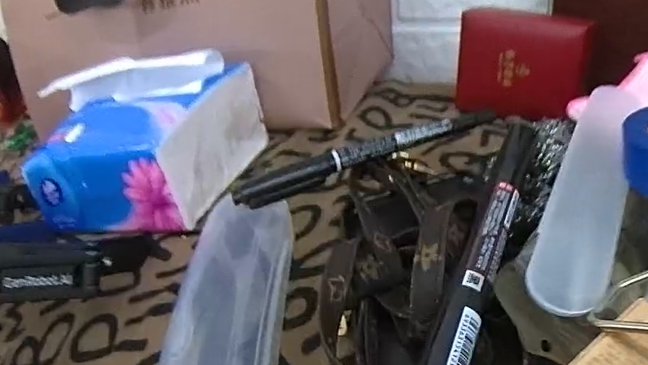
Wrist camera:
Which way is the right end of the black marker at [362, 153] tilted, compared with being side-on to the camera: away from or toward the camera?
away
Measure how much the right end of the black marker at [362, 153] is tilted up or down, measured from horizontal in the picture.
19° up
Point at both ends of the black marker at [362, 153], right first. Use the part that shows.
[494, 113] and [234, 203]
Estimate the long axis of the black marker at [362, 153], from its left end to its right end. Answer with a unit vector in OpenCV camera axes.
(0.91, -0.32, 0.25)
